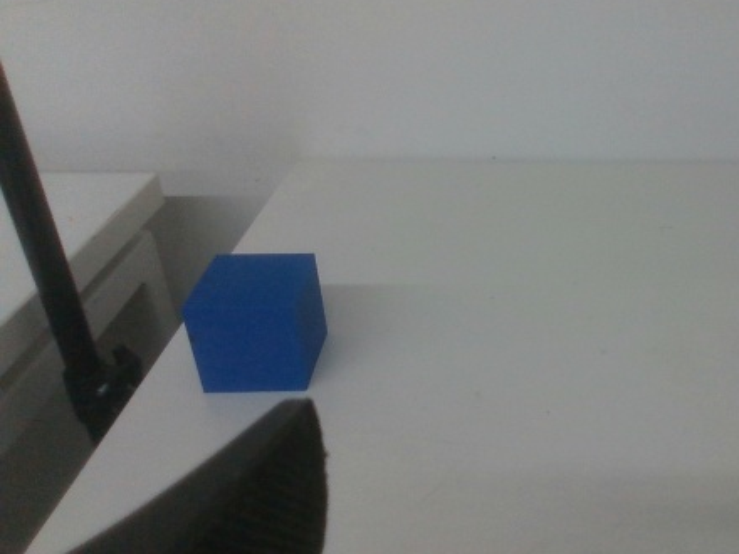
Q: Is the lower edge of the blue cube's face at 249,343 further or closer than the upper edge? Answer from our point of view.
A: Further.
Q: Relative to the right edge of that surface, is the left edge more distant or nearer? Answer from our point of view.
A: More distant.
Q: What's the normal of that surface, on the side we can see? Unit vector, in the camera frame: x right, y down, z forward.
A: (-0.13, 0.56, -0.82)
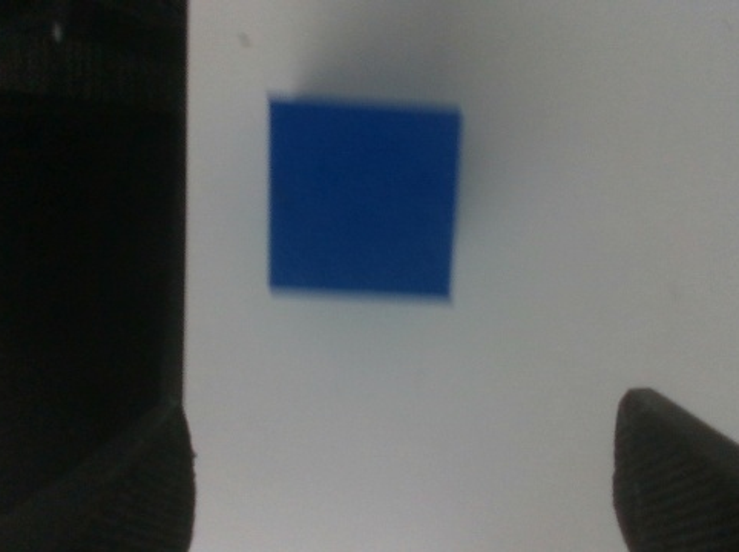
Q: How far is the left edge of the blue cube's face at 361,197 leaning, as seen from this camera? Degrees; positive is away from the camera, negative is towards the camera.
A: 0
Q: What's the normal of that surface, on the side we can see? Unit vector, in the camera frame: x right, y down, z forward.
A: (0.00, 0.19, -0.98)
